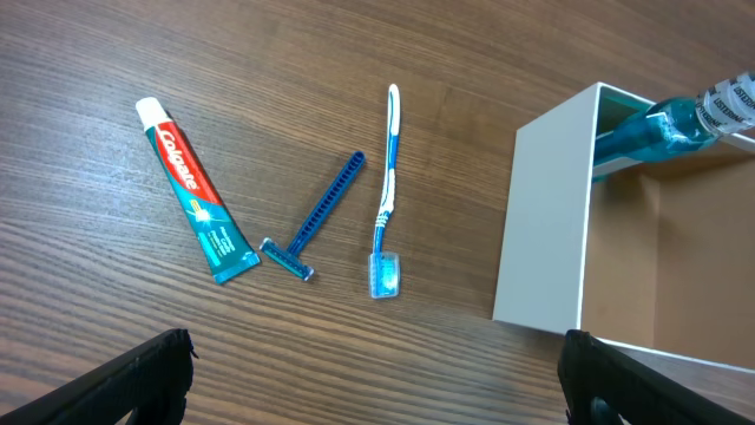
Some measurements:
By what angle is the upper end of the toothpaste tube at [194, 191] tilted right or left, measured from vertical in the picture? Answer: left by 29°
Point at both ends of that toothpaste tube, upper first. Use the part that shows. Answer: [144, 98] and [240, 274]
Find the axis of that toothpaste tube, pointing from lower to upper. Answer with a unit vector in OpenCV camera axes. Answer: x=-0.47, y=-0.88, z=-0.04
